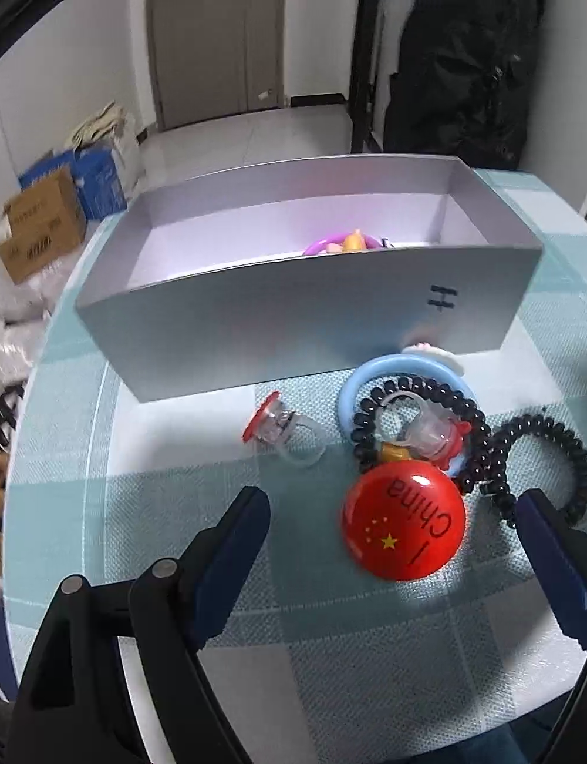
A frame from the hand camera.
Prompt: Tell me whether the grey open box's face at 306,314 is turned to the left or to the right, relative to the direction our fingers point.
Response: To the right

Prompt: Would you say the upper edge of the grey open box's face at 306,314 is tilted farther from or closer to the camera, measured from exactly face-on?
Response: Closer to the camera

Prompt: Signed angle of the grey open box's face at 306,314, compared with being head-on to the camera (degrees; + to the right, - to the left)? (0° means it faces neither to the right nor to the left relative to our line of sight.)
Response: 7

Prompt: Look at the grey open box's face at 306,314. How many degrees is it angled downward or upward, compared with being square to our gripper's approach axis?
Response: 43° downward

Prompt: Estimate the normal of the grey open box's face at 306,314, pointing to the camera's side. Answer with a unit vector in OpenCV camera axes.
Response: (0.09, 0.80, -0.59)

